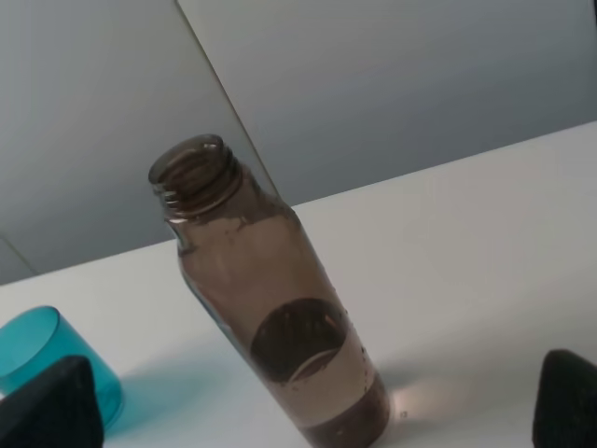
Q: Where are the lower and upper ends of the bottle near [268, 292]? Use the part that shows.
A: [365, 447] and [175, 146]
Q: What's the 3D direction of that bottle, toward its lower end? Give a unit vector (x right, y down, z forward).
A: (0.43, 0.77, 0.47)
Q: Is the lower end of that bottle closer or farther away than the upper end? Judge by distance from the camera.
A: farther away
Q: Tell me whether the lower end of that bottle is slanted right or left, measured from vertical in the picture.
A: right
